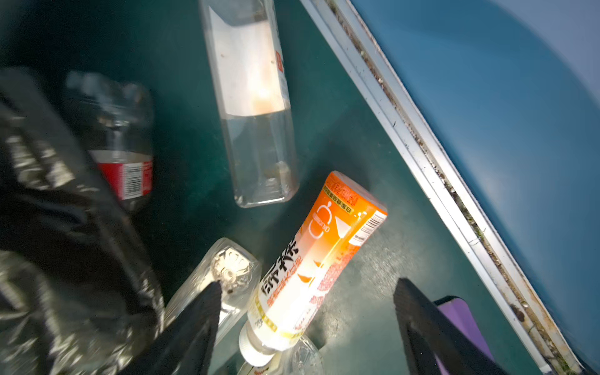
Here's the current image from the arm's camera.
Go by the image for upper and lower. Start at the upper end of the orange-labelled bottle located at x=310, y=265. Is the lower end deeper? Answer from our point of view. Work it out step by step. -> Ends: lower x=243, y=366; upper x=363, y=187
Axis, upper to lower (right, down, forward): x=-0.54, y=0.82, z=0.20
Result: yep
